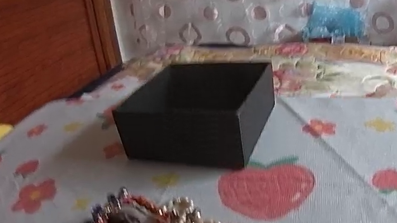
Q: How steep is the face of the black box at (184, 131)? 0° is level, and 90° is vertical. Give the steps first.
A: Normal (right, down, forward): [-0.38, 0.45, -0.81]
Up: [-0.17, -0.89, -0.43]
Result: 90 deg
